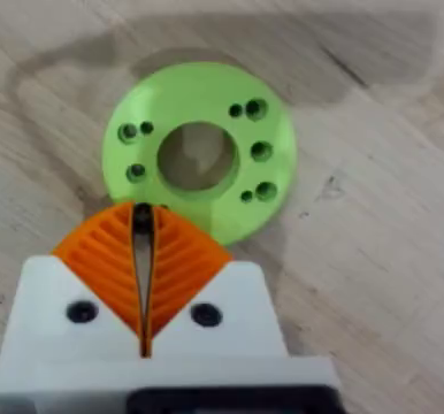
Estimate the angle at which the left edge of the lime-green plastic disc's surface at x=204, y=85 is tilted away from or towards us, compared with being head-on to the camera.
Towards us by 5 deg

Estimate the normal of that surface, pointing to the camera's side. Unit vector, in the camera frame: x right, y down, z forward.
(0.13, 0.32, -0.94)

